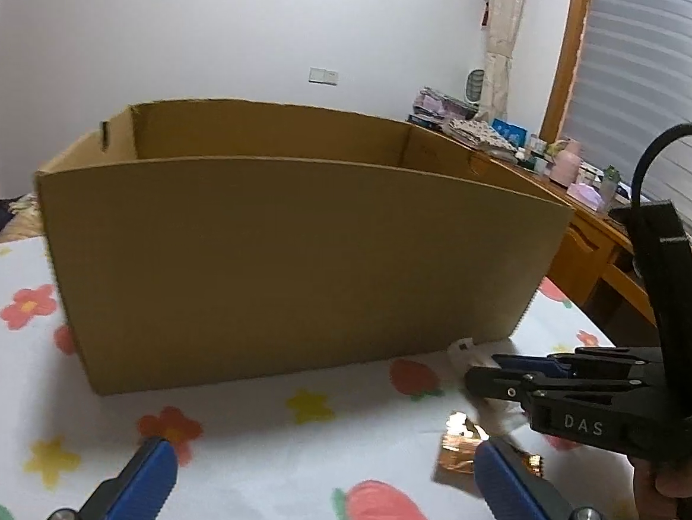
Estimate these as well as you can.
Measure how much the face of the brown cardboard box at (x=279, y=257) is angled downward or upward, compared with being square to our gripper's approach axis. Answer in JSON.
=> {"direction": "down", "degrees": 31}
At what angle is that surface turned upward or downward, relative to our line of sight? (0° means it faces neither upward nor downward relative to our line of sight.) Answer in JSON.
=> {"direction": "down", "degrees": 33}
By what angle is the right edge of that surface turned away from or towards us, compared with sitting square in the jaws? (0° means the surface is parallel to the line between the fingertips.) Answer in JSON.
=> {"direction": "away", "degrees": 19}
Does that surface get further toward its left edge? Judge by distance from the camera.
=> no
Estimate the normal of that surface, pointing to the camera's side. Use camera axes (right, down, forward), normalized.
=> (0.37, 0.54, -0.76)
